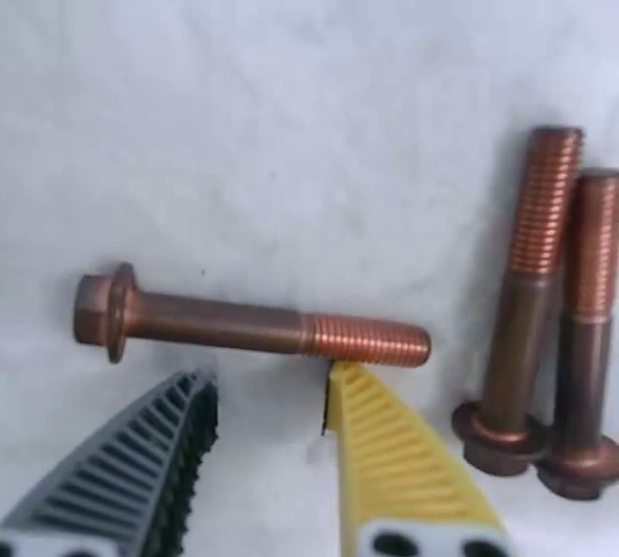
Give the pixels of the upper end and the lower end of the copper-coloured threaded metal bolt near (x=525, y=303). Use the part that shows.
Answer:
(x=557, y=127) and (x=493, y=474)
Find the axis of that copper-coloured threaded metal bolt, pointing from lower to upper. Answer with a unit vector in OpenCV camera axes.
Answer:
x=0.03, y=-0.94, z=-0.33
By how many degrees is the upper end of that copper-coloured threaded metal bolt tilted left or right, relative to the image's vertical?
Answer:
10° right
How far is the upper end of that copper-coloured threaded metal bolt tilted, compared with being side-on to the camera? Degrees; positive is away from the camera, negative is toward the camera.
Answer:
-21
